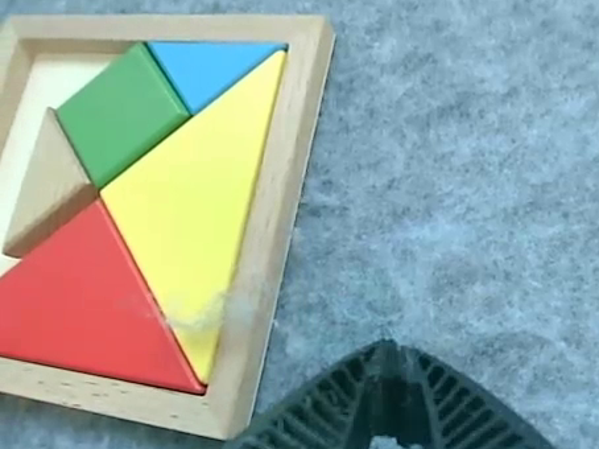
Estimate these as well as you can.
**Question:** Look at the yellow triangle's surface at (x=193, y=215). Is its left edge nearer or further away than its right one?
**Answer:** Further away

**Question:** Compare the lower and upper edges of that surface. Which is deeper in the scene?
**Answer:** Upper

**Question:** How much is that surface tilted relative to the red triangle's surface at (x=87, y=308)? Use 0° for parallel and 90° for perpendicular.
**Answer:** 2 degrees

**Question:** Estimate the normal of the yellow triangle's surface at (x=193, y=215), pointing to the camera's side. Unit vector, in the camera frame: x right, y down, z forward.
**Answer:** x=-0.41, y=-0.30, z=-0.86

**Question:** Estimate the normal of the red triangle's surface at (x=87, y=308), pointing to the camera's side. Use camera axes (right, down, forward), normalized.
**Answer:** x=-0.43, y=-0.28, z=-0.86

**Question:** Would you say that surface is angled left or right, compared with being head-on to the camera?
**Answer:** Left

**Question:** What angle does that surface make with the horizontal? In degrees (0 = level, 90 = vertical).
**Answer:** 1 degree

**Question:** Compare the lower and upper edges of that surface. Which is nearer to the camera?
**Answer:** Lower

